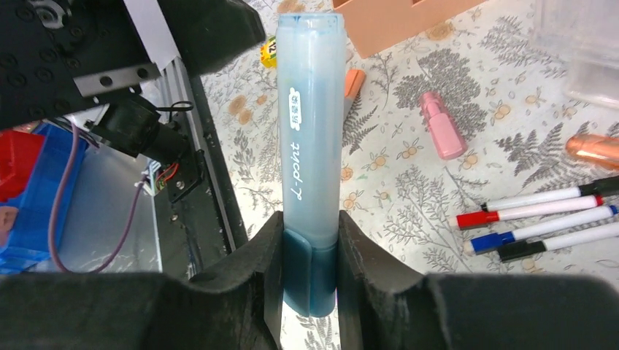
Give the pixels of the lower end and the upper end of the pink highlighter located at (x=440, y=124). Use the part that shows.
(x=457, y=157) and (x=424, y=92)
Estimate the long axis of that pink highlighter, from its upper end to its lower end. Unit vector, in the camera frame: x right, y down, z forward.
[0.14, 0.82, -0.56]
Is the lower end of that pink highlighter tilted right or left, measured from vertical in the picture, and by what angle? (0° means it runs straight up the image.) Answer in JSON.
{"direction": "right", "degrees": 27}
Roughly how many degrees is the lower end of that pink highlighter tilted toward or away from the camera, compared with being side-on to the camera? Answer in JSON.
{"direction": "toward", "degrees": 35}
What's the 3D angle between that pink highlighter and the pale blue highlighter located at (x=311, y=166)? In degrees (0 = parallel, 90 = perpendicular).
56°
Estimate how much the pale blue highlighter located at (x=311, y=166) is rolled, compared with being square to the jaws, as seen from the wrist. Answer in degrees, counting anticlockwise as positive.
0
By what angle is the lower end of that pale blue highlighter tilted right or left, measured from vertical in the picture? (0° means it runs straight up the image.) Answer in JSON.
{"direction": "right", "degrees": 1}
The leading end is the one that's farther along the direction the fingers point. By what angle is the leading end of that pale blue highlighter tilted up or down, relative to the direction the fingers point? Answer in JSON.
{"direction": "up", "degrees": 62}
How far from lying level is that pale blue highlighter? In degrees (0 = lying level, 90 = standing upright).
41°
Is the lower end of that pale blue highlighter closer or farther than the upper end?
farther
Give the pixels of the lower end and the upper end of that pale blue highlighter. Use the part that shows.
(x=313, y=316) and (x=308, y=12)
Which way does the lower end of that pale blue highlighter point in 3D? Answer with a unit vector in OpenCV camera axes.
[0.01, 0.93, 0.37]
